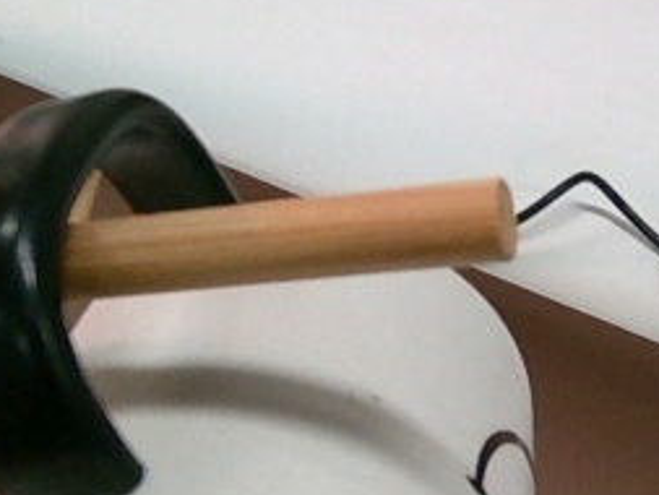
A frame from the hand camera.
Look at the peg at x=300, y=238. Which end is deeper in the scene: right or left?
Left

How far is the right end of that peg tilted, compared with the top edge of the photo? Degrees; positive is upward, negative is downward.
6

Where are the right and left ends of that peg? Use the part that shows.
x=513, y=215 and x=63, y=264

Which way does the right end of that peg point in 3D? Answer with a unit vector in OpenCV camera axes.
(0.89, -0.10, -0.44)

